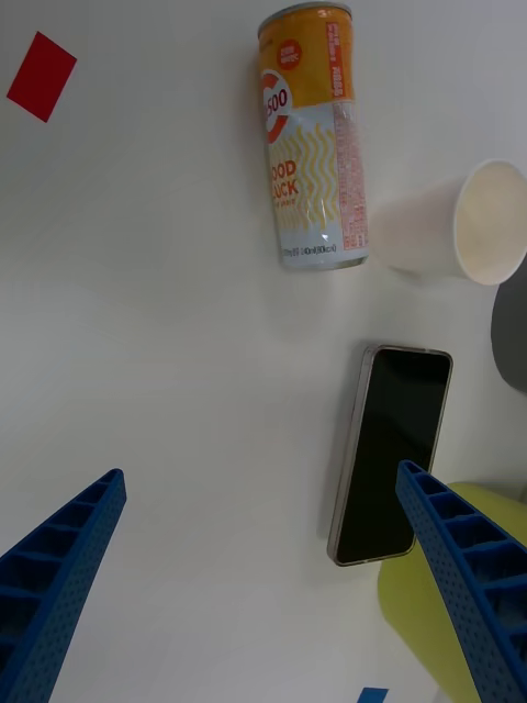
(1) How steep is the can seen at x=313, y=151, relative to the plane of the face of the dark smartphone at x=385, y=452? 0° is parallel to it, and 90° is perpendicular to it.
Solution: 1°
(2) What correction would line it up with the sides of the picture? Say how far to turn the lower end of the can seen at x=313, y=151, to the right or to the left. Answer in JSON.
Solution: {"turn": "left", "degrees": 6}
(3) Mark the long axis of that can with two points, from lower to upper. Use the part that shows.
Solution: x=324, y=269 and x=299, y=4
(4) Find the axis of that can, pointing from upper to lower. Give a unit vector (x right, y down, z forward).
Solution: (0.13, 0.95, 0.27)
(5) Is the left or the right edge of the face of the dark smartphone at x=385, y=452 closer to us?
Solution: Left
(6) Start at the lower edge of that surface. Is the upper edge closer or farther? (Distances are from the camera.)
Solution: Closer
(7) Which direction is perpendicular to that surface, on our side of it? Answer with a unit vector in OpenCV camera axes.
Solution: (0.44, 0.17, -0.88)
